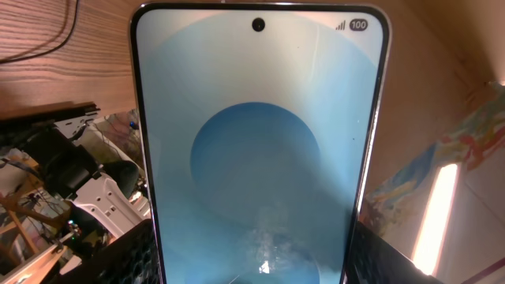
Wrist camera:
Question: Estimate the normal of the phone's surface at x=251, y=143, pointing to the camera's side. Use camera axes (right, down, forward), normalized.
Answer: x=-0.01, y=0.31, z=-0.95

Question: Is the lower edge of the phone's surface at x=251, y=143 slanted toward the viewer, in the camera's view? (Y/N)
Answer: N

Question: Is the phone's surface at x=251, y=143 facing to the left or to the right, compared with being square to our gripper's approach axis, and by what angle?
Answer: 0°

